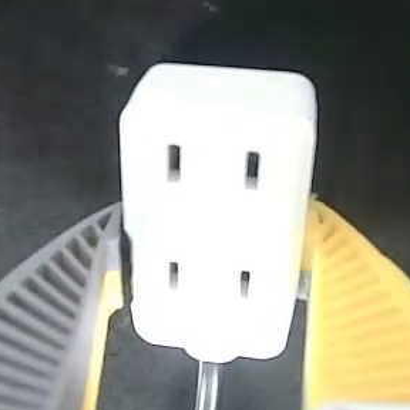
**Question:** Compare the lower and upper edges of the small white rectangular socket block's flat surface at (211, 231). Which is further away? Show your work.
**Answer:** Normal (right, down, forward): [-0.13, 0.50, -0.86]
Result: the lower edge

